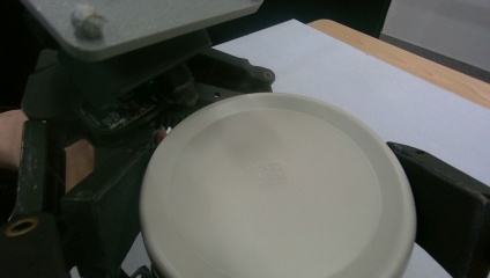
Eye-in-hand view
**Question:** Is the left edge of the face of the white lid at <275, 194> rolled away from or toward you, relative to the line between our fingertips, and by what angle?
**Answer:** 0°

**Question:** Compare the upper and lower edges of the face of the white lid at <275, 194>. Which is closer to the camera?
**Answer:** lower

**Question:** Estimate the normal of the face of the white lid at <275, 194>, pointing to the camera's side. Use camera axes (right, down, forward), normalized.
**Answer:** [0.01, -0.64, -0.77]

